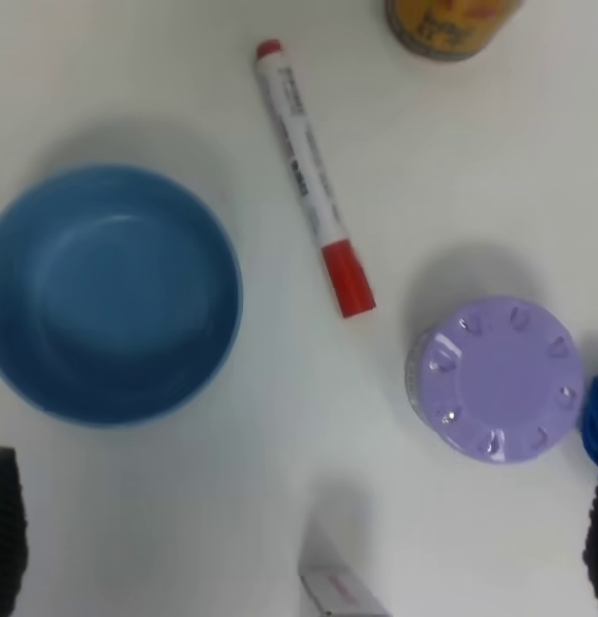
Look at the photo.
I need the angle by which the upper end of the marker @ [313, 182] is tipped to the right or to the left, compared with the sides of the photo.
Left by 20°

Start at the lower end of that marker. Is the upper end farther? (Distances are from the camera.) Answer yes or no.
Yes

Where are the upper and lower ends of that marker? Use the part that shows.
[262, 43] and [360, 313]

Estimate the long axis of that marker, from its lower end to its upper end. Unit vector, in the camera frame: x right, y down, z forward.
x=-0.33, y=-0.93, z=0.13

